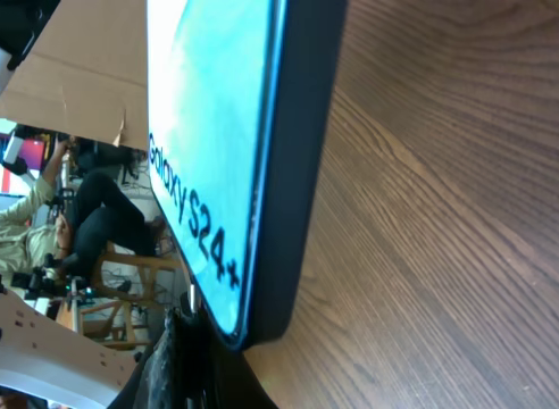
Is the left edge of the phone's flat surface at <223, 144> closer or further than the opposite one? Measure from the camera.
Further
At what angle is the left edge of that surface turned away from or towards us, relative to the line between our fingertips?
71 degrees away
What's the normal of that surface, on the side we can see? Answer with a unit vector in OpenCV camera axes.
(-0.87, 0.04, -0.49)
